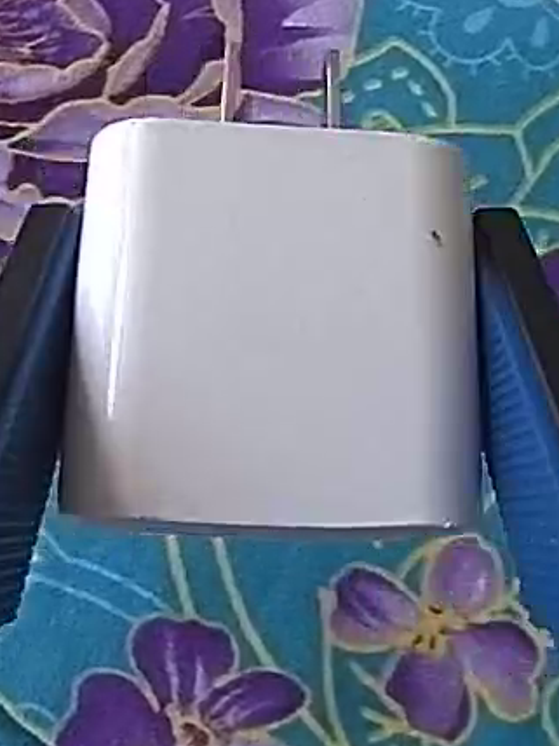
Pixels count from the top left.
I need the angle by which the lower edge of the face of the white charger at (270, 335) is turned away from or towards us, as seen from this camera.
Towards by 13 degrees

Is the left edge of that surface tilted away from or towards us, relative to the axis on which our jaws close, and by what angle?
Towards by 3 degrees

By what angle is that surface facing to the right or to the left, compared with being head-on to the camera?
Right by 5 degrees

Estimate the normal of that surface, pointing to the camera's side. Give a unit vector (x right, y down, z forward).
x=0.09, y=-0.19, z=-0.98

